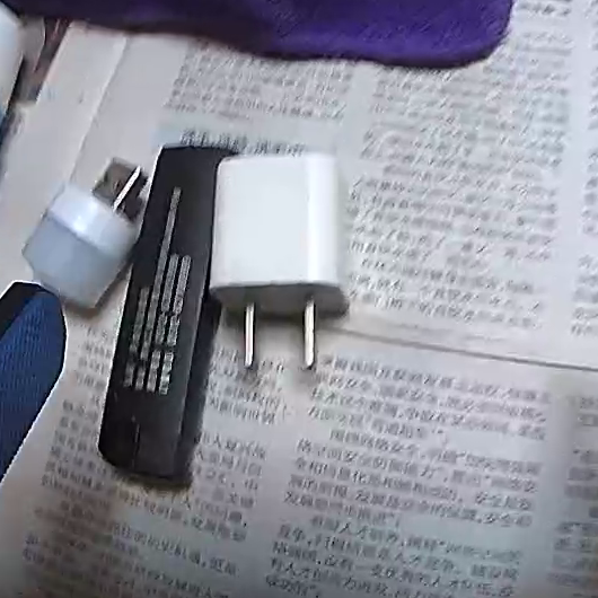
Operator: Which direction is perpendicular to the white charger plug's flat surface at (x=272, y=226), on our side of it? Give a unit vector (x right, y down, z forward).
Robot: [-0.22, -0.23, -0.95]
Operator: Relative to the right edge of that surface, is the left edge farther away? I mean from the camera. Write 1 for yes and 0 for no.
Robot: 1
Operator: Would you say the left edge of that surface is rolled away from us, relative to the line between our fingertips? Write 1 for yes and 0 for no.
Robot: 1
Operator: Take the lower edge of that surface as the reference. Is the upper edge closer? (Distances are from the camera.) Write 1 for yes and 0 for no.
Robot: 0
